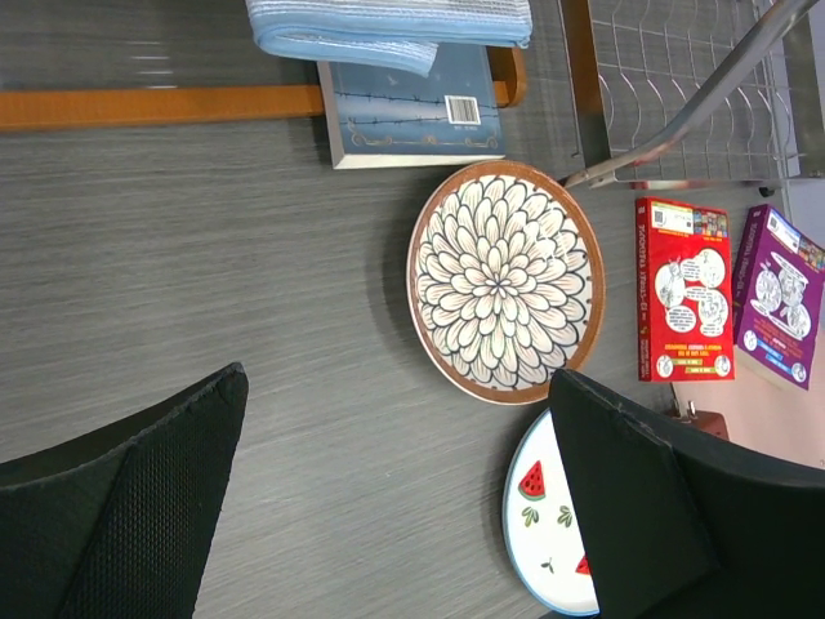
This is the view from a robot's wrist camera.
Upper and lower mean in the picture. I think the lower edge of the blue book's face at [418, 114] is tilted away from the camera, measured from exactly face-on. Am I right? No.
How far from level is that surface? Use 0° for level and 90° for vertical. 3°.
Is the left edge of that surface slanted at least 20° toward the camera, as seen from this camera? Yes.
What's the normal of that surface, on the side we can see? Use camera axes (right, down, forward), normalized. x=0.47, y=-0.09, z=-0.88
